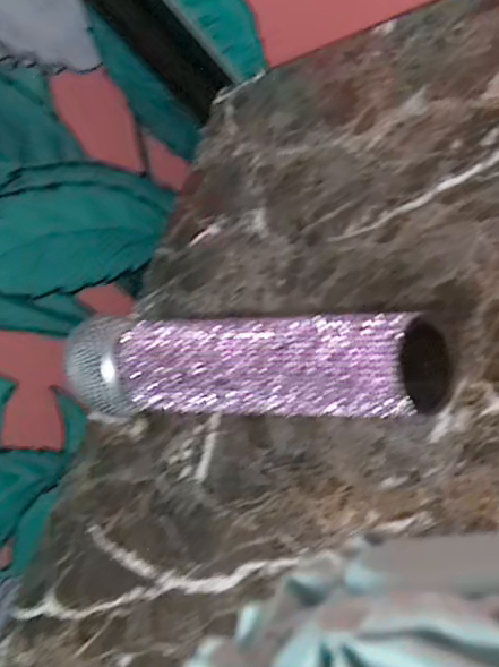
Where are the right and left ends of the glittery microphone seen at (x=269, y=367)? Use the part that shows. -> (x=449, y=361) and (x=66, y=373)
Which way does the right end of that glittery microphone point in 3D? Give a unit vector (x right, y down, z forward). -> (0.64, -0.07, -0.76)
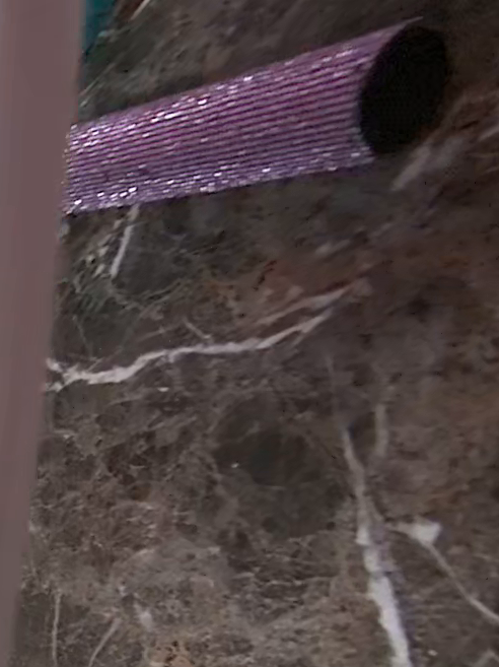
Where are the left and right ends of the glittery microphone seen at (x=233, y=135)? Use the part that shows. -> (x=66, y=176) and (x=448, y=81)
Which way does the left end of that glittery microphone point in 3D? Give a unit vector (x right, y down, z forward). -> (-0.70, -0.13, 0.70)
